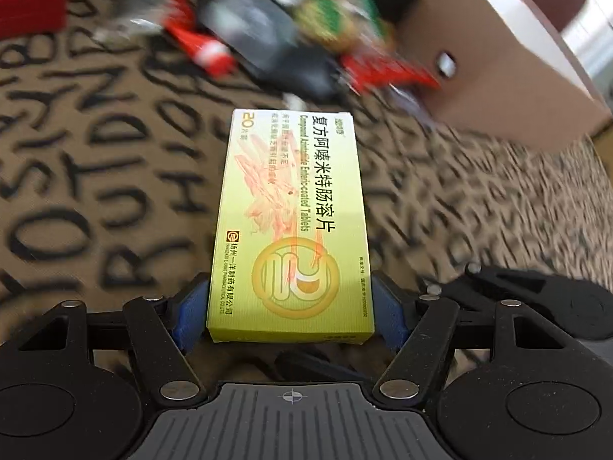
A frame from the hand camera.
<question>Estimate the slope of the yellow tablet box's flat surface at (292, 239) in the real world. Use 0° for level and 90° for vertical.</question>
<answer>20°</answer>
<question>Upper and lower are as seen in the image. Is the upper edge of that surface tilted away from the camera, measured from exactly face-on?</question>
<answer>yes</answer>
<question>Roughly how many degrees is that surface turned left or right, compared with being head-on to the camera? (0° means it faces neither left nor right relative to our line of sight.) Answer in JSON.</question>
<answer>{"direction": "right", "degrees": 5}</answer>
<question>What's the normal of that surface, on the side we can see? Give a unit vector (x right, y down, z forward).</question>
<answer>(0.11, -0.44, -0.89)</answer>
